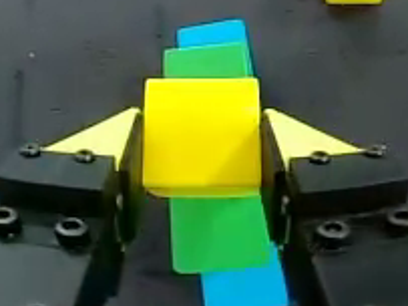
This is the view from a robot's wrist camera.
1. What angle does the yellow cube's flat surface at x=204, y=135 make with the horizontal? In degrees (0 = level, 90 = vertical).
10°
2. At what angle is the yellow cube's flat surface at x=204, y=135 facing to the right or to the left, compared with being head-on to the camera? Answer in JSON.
{"direction": "none", "degrees": 0}
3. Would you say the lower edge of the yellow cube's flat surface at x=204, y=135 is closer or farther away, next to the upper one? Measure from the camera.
closer
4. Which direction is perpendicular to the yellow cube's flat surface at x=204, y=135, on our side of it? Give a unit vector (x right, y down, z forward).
(0.01, -0.13, -0.99)
